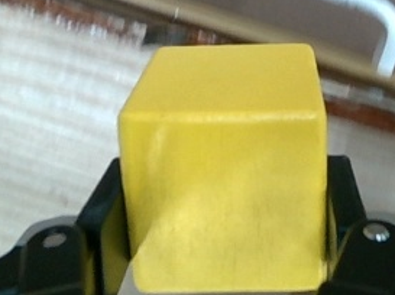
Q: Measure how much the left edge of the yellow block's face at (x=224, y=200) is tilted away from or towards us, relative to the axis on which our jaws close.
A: 0°
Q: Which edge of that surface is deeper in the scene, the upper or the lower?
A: The lower edge
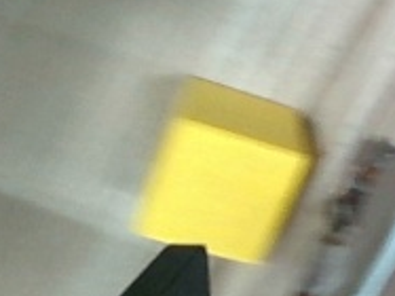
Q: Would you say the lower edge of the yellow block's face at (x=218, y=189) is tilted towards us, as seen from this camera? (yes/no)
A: No
